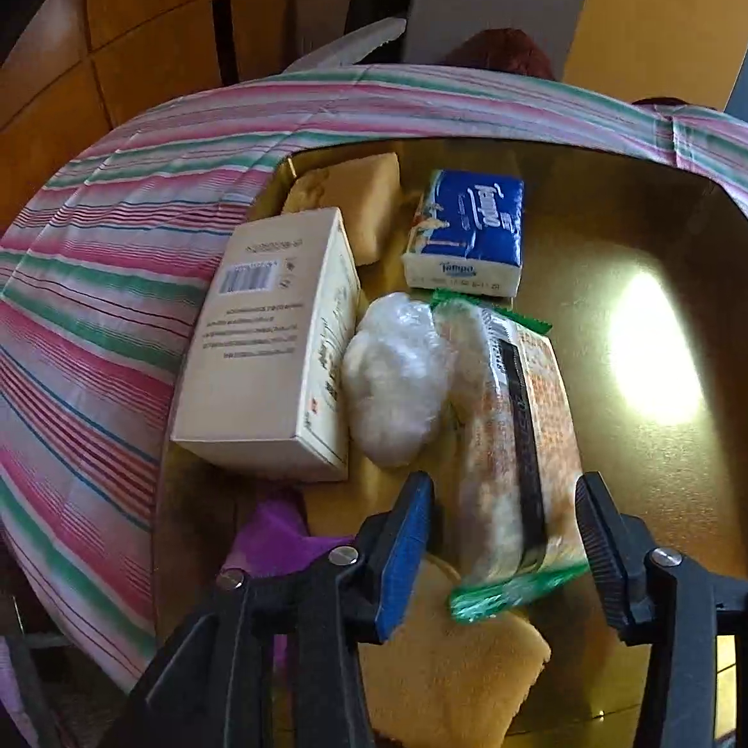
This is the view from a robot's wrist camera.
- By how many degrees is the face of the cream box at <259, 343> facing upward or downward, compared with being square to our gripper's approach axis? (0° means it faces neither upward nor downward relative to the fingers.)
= 42 degrees up.
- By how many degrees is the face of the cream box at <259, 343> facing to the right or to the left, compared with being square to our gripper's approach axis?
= 8 degrees right.
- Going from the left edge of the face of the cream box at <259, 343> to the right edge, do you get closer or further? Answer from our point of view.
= Closer.
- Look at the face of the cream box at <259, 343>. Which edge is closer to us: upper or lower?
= Lower.
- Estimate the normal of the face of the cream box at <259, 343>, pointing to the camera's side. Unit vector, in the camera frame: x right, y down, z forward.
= (-0.17, -0.45, -0.87)
